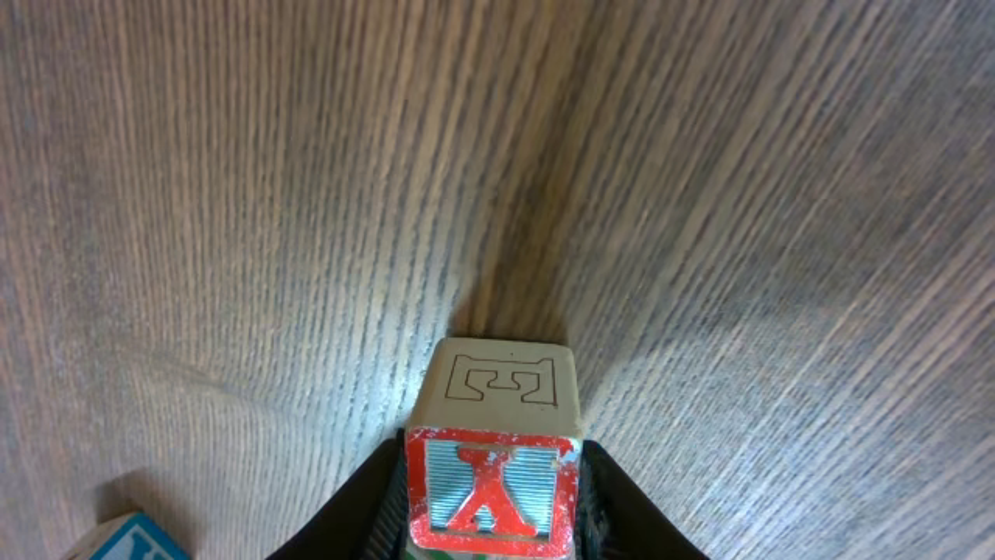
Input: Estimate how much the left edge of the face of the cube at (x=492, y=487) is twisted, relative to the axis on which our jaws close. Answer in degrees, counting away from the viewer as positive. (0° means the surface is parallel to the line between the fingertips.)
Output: 4
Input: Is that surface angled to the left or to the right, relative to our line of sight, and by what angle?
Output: 6 degrees to the left.
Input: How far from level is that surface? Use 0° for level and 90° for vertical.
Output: 11 degrees.
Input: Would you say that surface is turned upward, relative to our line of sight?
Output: No.
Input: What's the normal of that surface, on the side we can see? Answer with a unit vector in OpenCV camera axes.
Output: (-0.07, 0.31, -0.95)
